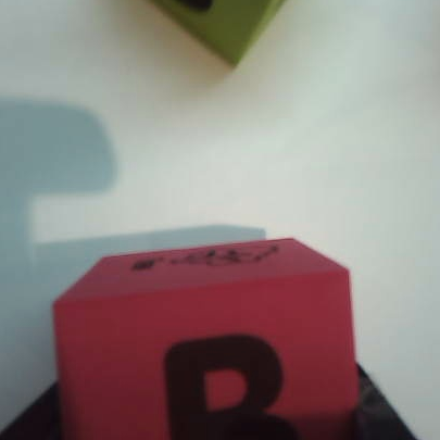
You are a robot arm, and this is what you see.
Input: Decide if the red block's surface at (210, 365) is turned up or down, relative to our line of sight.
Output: Down.
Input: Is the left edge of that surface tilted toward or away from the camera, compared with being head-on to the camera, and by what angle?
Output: 3 degrees toward the camera.
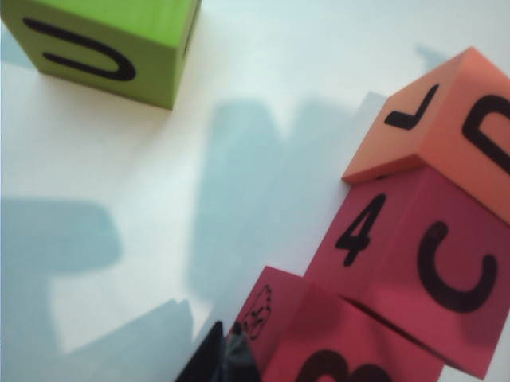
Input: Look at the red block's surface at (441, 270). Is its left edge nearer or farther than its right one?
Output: Nearer.
